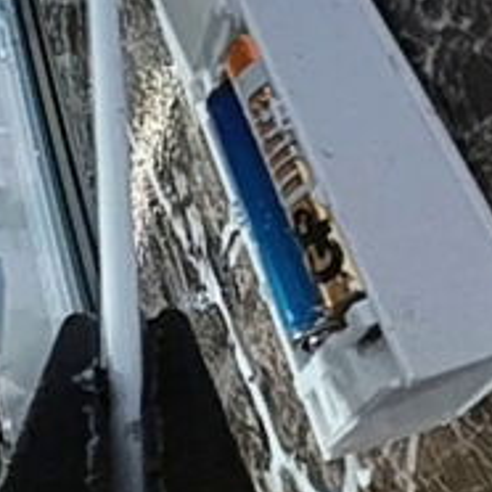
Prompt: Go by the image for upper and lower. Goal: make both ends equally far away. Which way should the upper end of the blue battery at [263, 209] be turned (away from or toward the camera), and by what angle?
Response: Turn it 30 degrees toward the camera

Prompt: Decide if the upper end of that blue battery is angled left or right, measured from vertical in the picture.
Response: Left

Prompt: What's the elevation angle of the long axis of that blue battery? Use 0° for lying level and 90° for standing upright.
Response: 2 degrees

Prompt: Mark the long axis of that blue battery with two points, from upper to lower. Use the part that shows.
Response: [216, 85] and [309, 332]

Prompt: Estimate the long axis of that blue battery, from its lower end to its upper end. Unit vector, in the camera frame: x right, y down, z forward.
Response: (-0.29, -0.84, 0.46)

